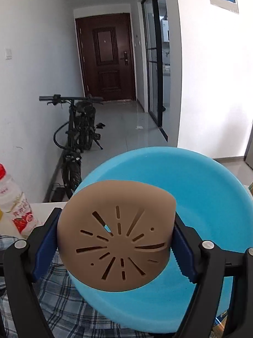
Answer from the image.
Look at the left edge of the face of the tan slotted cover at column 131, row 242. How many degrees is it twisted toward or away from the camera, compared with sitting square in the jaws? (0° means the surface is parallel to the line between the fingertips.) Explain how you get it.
Normal (right, down, forward): (0.04, -0.06, -1.00)
Line between the fingertips: (1.00, 0.01, 0.09)
Result: away by 2 degrees
